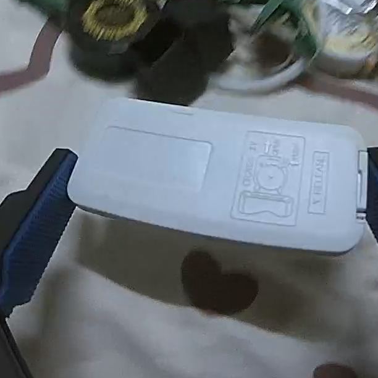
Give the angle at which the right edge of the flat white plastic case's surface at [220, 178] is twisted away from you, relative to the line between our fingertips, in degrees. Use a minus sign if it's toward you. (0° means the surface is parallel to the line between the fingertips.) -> -5
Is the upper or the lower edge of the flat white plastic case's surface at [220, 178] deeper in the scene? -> the upper edge
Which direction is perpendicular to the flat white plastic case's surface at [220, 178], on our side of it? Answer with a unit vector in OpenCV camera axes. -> [-0.13, -0.29, -0.95]
